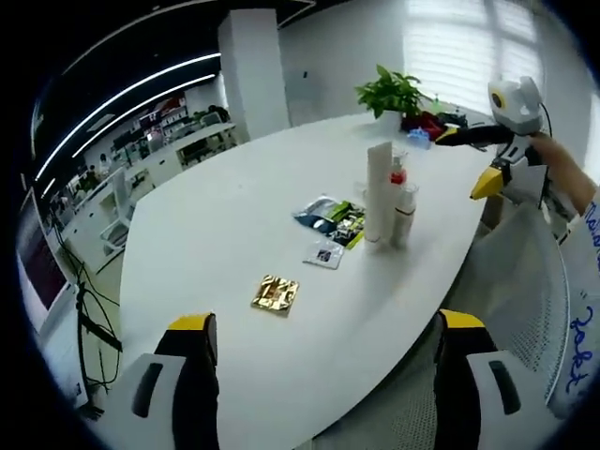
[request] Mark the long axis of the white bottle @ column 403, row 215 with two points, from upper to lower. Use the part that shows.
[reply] column 407, row 182 and column 397, row 248
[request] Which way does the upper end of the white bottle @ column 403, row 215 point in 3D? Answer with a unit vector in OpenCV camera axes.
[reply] (-0.18, -0.79, -0.59)
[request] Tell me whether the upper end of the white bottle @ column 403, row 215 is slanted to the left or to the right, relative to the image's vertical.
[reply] To the right.
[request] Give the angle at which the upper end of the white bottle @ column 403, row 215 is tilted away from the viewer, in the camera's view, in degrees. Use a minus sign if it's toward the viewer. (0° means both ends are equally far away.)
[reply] -35
